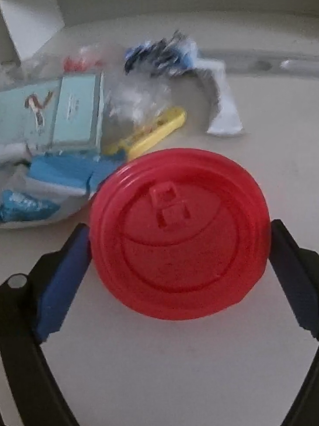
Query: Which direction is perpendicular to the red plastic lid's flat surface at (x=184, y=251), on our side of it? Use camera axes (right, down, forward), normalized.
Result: [-0.10, -0.15, -0.98]
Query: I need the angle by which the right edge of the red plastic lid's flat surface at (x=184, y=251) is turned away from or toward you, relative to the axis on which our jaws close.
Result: 2 degrees toward
